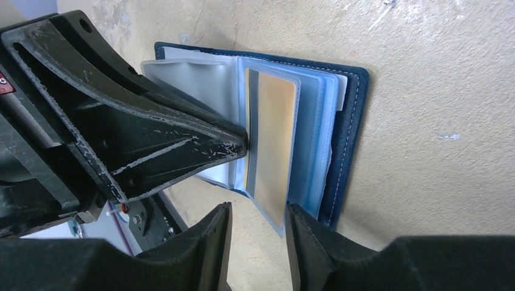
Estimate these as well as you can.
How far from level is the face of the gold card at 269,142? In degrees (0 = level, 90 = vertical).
16 degrees
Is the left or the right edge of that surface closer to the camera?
right
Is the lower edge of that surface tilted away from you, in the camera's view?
yes
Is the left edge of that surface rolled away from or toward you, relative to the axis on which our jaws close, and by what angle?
59 degrees away
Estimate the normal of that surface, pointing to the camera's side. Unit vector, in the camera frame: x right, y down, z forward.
(-0.86, 0.19, -0.47)
